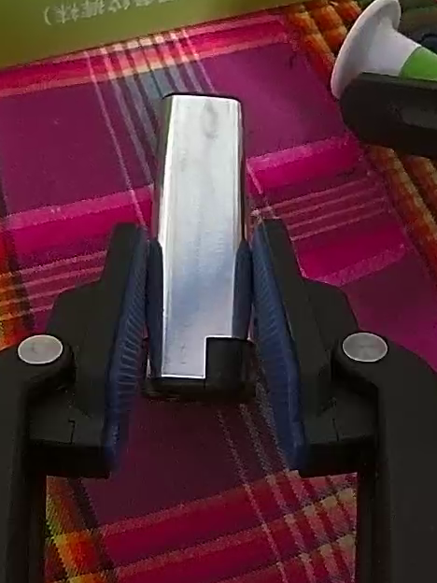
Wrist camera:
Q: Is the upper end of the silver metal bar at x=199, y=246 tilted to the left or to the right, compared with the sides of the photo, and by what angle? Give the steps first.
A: Ends: upper x=201, y=94; lower x=197, y=396
Result: right by 1 deg
